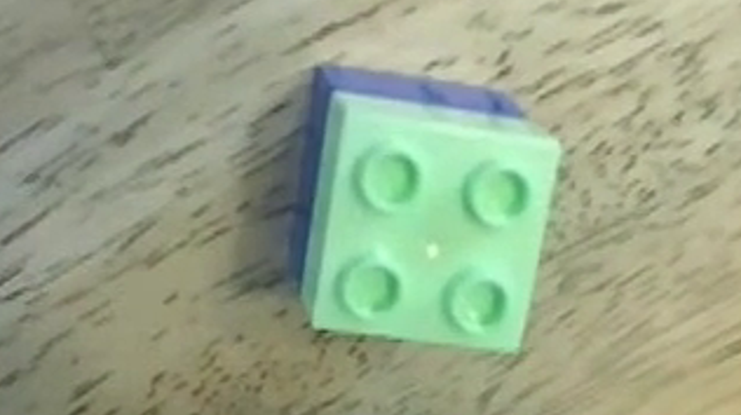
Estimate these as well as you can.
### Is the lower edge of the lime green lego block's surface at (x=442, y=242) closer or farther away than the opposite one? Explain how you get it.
Normal (right, down, forward): x=0.20, y=0.43, z=-0.88
Result: Farther away

